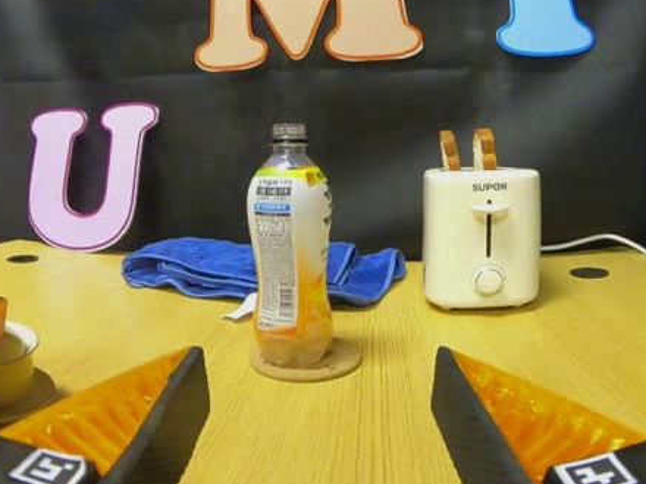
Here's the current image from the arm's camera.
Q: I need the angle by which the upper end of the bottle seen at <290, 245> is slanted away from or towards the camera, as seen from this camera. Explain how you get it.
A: Ends: upper <286, 123>; lower <297, 367>
Axis, lower to upper (right, down, forward): x=-0.02, y=-0.97, z=-0.24
Result: towards the camera by 16°
